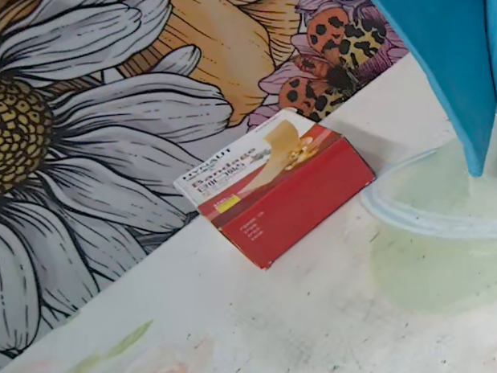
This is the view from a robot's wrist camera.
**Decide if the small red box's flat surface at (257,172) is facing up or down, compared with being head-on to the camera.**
up

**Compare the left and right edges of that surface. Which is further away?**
the left edge

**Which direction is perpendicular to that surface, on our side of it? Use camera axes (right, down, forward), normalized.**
[-0.58, -0.73, -0.36]

